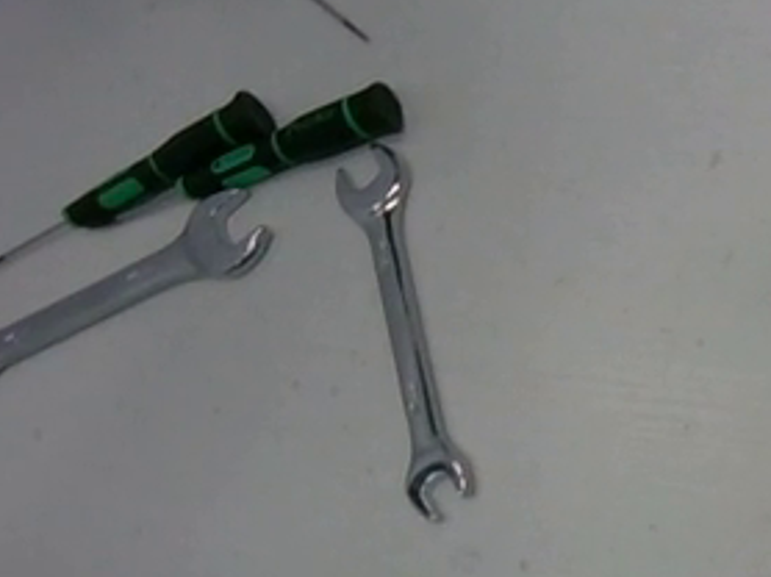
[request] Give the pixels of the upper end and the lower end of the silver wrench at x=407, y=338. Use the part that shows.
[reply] x=364, y=146 and x=447, y=518
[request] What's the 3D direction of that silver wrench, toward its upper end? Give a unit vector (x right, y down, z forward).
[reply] [-0.15, -0.87, 0.46]
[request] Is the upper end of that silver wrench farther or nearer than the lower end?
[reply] farther
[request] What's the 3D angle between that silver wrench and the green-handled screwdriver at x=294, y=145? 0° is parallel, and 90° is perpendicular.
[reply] 85 deg
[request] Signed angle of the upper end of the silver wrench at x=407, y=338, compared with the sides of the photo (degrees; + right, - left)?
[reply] -12
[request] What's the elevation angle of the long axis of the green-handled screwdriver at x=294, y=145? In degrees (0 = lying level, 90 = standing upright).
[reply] 4 deg
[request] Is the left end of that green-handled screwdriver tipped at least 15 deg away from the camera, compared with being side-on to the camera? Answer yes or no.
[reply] yes
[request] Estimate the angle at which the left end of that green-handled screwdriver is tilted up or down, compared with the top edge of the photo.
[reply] 22 deg down
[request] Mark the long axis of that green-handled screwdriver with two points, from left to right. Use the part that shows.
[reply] x=182, y=191 and x=400, y=102
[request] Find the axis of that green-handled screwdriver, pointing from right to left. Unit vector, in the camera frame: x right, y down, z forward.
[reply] [-0.77, 0.32, 0.55]
